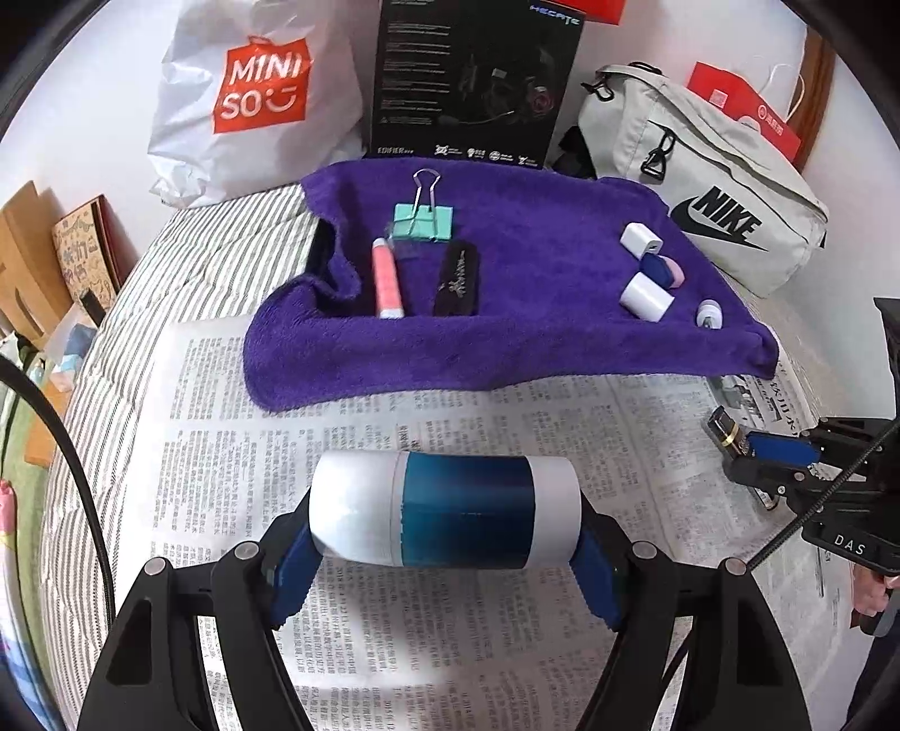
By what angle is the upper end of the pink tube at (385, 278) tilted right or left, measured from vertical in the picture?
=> 8° left
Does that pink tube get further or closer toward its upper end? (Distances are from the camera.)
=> further
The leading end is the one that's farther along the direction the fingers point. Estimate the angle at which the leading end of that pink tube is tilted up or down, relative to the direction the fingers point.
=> 42° up
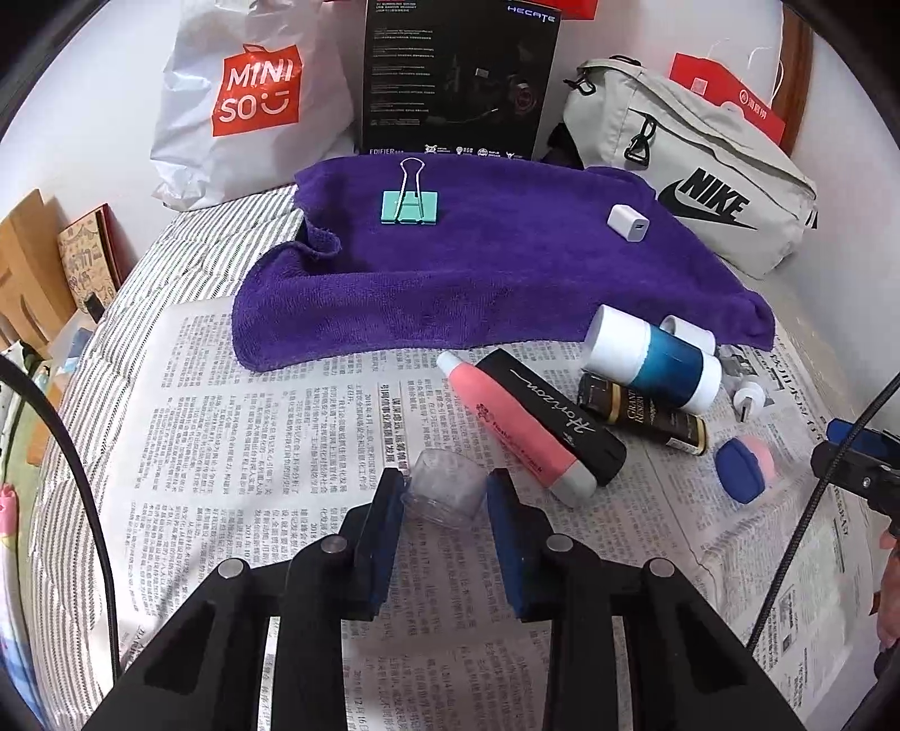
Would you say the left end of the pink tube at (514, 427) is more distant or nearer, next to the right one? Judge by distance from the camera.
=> more distant
